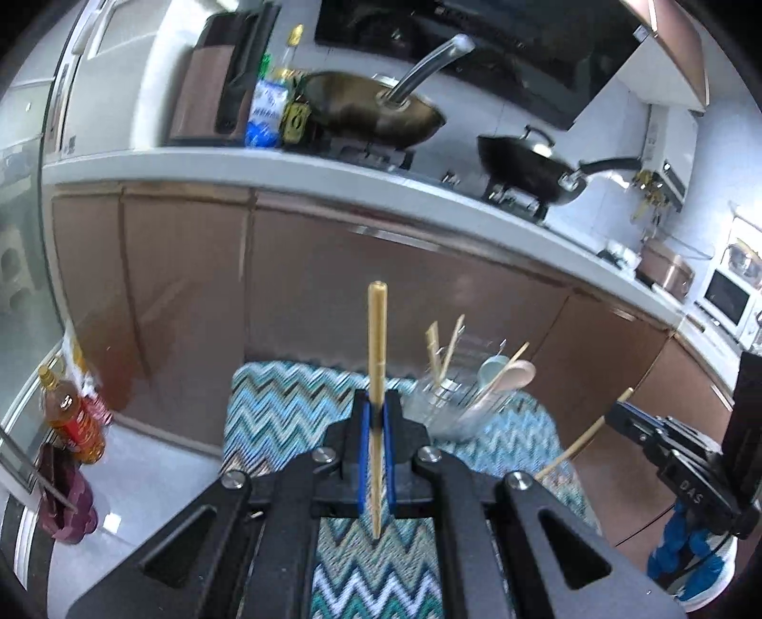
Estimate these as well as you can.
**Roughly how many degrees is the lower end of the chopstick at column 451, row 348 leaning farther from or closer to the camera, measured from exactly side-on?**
Farther by 6°

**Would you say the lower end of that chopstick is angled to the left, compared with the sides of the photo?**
Yes

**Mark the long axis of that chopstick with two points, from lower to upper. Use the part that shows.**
column 439, row 382 and column 461, row 314

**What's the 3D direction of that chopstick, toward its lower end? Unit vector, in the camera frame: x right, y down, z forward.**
(-0.28, 0.96, 0.05)

